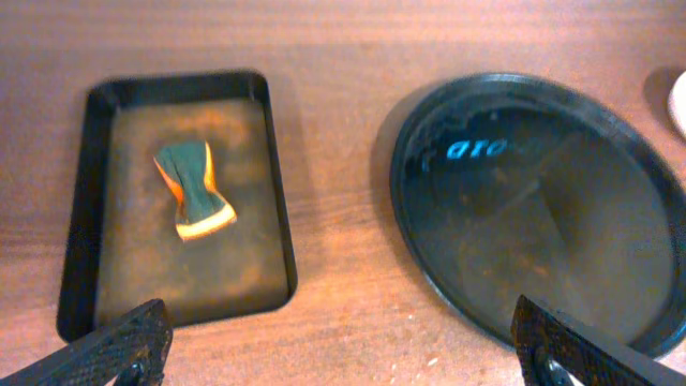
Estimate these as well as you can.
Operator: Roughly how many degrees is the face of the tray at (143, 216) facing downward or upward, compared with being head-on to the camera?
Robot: Upward by 24 deg
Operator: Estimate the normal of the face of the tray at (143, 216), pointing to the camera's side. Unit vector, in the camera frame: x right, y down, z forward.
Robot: (0.13, -0.44, -0.89)
